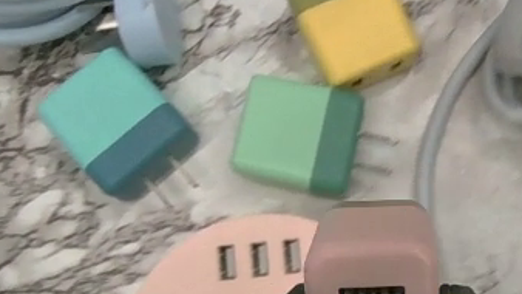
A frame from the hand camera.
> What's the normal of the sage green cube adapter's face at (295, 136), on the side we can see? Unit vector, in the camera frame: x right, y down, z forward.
[-0.17, -0.20, -0.97]
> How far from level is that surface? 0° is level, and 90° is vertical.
2 degrees
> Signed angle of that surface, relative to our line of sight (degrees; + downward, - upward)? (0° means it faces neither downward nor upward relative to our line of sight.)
-12
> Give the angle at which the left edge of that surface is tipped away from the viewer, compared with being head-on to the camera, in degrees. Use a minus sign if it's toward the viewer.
7
